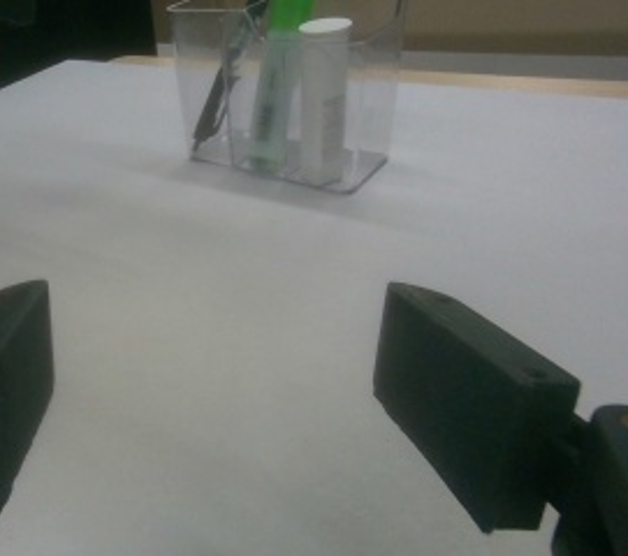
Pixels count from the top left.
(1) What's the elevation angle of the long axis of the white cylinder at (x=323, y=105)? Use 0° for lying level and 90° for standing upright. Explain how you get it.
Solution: Ends: upper (x=327, y=18); lower (x=319, y=184)
Axis, lower to upper (right, down, forward): x=0.03, y=-0.75, z=-0.66
Up: x=0.03, y=-0.78, z=-0.63
Result: 87 deg
